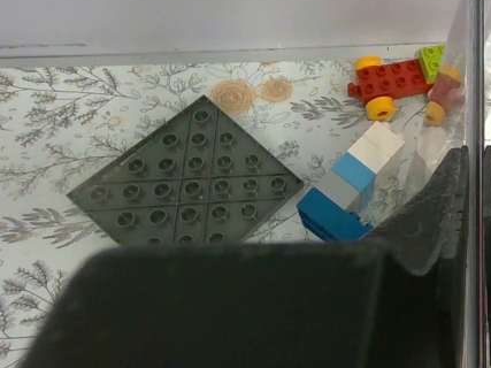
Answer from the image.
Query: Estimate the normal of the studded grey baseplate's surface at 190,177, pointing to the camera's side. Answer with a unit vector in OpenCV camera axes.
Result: [-0.19, -0.30, -0.94]
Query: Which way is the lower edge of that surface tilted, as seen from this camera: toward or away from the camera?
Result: toward the camera
